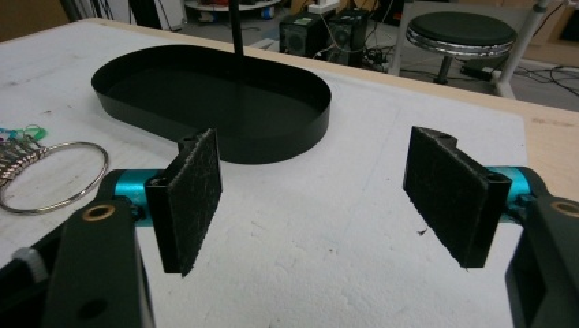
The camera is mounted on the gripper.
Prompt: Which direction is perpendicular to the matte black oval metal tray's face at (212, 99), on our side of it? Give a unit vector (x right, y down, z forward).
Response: x=-0.02, y=-0.73, z=-0.68

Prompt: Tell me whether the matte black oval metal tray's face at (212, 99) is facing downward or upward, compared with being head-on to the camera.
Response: Upward.

